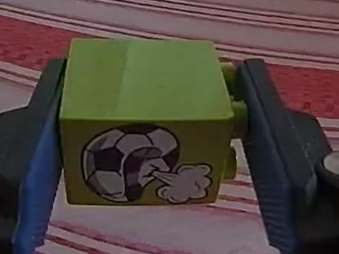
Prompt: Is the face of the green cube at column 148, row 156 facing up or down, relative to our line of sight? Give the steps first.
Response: Normal (right, down, forward): (0.09, 0.57, -0.81)
Result: Down

